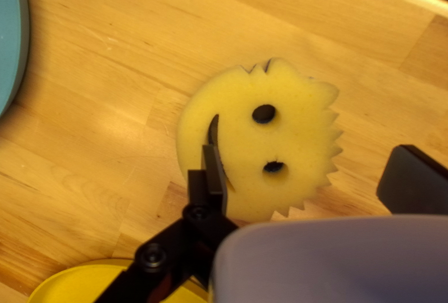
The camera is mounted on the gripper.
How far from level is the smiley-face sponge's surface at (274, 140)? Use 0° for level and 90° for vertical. 2°.
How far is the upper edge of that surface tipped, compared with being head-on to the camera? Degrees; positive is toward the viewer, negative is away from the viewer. 15
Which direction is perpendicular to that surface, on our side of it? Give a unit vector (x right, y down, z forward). x=-0.04, y=0.30, z=-0.95
